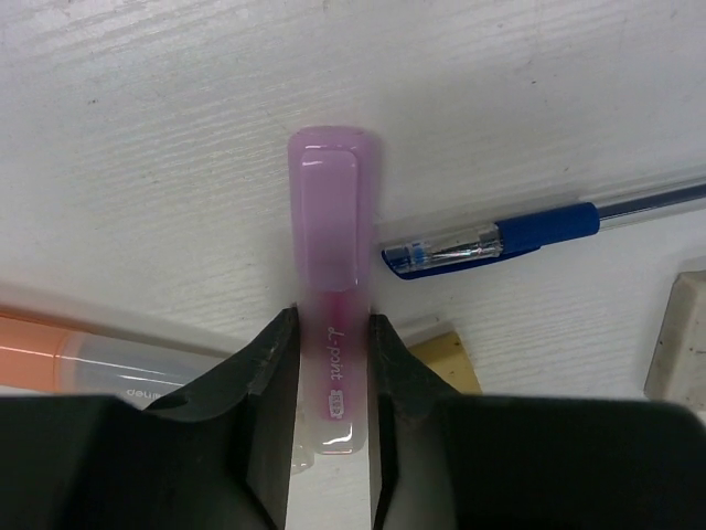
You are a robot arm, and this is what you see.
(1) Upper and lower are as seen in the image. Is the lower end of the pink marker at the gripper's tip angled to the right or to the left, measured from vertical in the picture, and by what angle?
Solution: 1 degree right.
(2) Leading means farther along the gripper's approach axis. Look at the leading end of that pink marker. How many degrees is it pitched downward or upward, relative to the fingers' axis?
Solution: 64 degrees up.
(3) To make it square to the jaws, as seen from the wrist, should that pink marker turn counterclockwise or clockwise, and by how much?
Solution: 0 degrees.
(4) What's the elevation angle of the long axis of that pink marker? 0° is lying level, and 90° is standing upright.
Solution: 1 degree.
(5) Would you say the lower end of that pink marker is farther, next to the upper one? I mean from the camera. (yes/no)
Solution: Yes.
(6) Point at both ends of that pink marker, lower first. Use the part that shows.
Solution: (335, 453) and (331, 127)
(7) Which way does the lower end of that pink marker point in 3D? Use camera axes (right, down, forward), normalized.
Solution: [-0.01, 0.92, 0.40]
